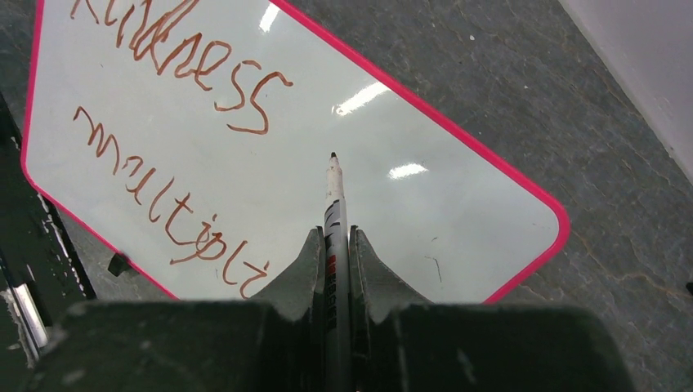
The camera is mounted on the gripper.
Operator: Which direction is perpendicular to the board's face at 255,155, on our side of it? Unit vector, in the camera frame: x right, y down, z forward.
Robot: (-0.31, 0.34, -0.89)
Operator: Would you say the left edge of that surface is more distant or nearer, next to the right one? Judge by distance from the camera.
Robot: More distant
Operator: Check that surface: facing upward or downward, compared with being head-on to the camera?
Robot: Down
